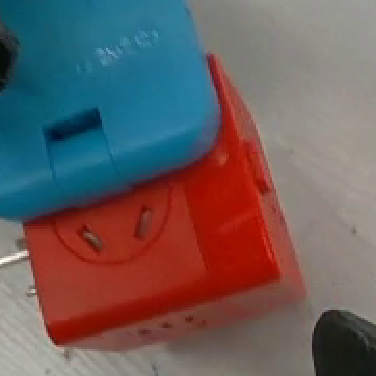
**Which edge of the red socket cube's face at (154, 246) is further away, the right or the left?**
left

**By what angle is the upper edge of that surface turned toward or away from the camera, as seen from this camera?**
away by 4 degrees

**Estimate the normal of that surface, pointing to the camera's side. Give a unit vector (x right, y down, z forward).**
[-0.21, -0.14, -0.97]

